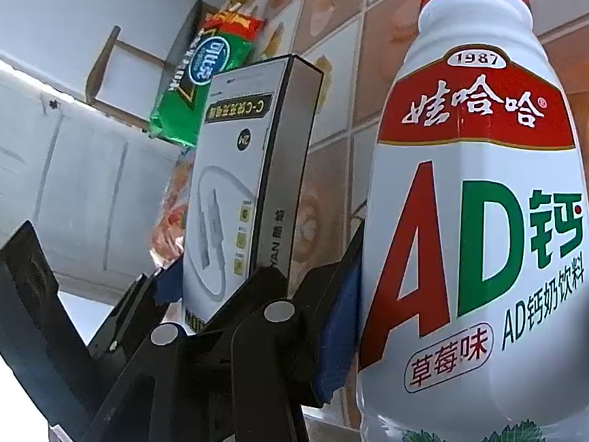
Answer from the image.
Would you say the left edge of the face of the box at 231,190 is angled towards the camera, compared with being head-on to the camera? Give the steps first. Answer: Normal (right, down, forward): x=-0.75, y=-0.12, z=-0.65
Result: no
